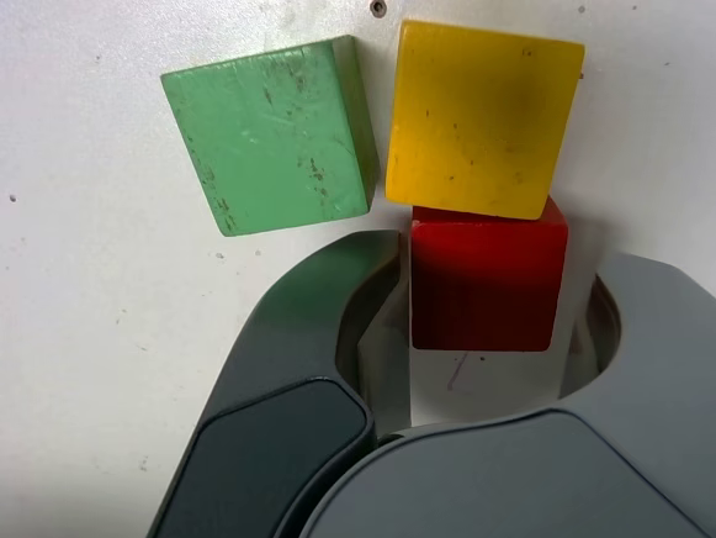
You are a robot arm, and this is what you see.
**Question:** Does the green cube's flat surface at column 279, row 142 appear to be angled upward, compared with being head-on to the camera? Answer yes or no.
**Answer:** no

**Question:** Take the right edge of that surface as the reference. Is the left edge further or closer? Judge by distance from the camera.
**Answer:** further

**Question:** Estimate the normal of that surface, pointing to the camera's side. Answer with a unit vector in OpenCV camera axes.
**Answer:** [-0.10, 0.44, -0.89]

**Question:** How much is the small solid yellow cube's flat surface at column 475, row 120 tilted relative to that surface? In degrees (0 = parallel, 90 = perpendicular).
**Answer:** 3°

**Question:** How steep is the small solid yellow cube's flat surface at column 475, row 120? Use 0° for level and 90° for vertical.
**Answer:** 4°

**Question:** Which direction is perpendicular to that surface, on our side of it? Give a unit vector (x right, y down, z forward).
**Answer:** [-0.13, 0.41, -0.90]

